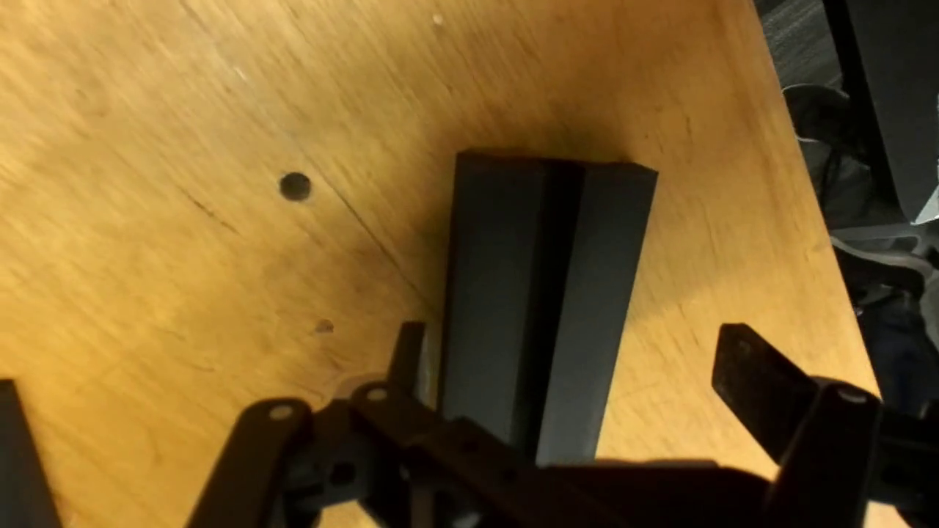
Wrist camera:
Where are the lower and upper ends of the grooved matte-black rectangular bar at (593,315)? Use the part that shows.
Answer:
(559,470) and (627,163)
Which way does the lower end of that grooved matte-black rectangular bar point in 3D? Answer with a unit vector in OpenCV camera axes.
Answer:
x=-0.12, y=0.94, z=0.33
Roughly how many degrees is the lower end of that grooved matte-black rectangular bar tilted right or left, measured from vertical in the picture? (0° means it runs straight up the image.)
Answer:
12° left
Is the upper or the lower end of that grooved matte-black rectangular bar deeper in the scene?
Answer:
the lower end
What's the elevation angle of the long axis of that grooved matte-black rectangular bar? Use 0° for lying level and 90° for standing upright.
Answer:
2°
